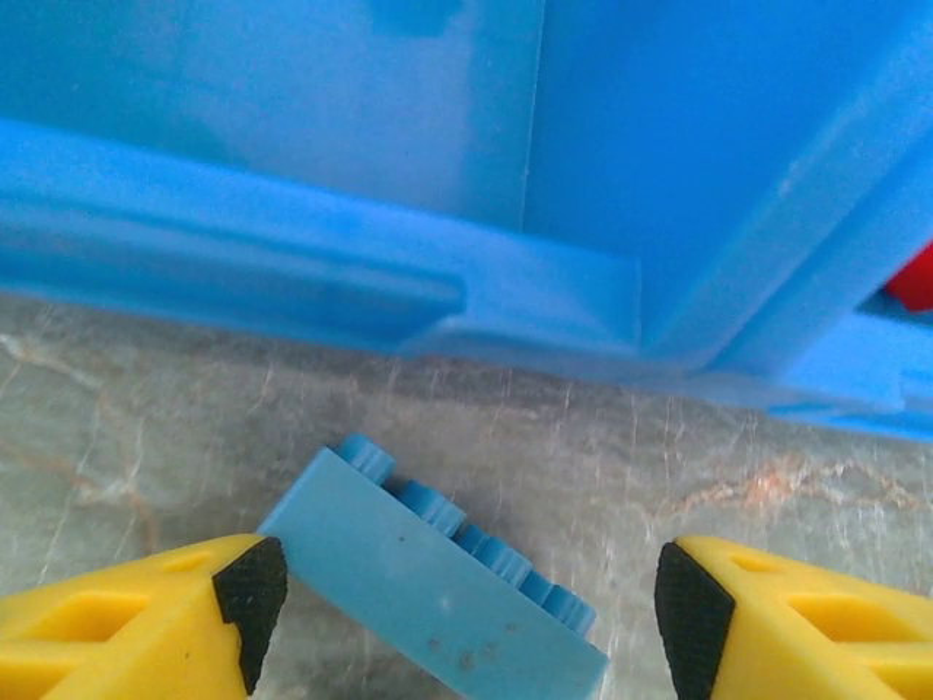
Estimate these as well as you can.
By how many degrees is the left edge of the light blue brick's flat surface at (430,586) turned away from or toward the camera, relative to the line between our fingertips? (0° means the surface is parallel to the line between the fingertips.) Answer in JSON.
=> {"direction": "toward", "degrees": 7}
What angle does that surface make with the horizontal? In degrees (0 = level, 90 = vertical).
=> 10 degrees
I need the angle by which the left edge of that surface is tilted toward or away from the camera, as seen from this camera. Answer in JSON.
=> {"direction": "toward", "degrees": 3}
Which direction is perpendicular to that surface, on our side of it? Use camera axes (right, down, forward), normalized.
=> [0.12, -0.05, -0.99]
